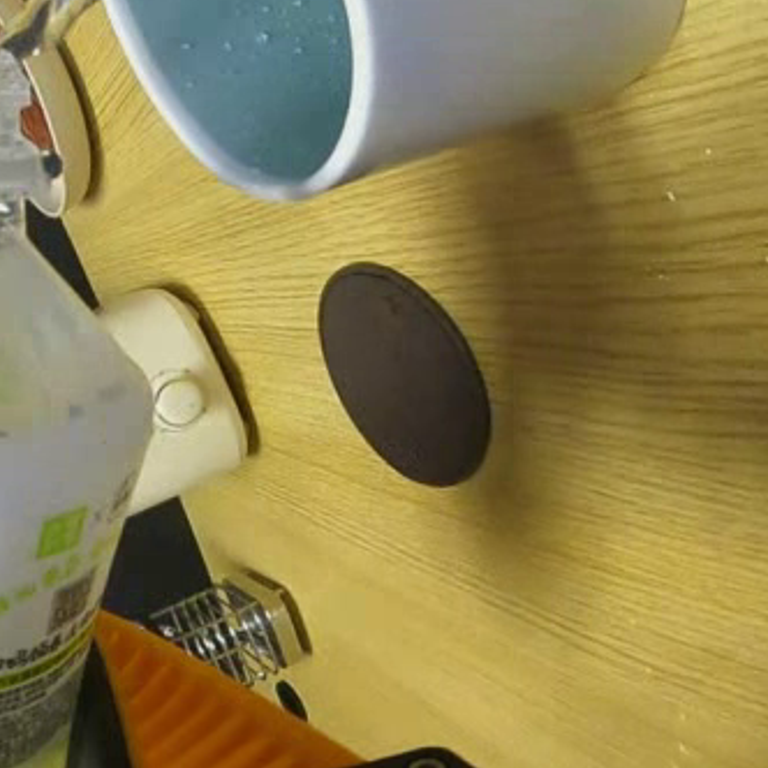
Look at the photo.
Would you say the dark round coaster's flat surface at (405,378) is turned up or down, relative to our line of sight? down
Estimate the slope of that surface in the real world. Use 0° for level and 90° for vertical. 2 degrees
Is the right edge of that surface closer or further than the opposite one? closer
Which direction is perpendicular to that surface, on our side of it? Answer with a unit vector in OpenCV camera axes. (-0.67, 0.47, -0.58)
